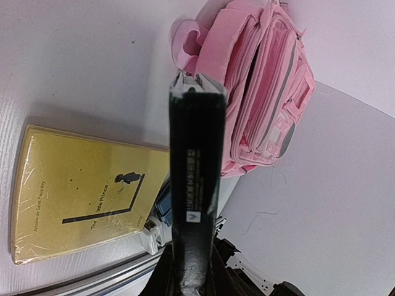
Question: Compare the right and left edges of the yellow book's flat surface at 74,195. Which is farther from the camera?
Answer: the right edge

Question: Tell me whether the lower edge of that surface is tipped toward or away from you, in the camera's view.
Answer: away from me

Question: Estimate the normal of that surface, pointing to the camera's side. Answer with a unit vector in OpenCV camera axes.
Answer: (0.81, 0.40, -0.42)

